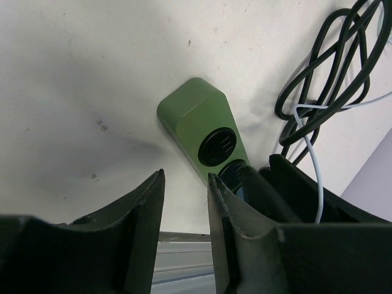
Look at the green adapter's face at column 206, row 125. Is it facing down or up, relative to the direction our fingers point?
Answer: up
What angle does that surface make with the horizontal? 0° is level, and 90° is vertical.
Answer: 4°
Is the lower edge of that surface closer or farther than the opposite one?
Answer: farther
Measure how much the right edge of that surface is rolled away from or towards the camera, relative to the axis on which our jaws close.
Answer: 32° away from the camera
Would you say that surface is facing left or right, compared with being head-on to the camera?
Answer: right
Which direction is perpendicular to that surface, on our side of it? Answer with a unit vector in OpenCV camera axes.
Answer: [0.52, 0.46, -0.72]
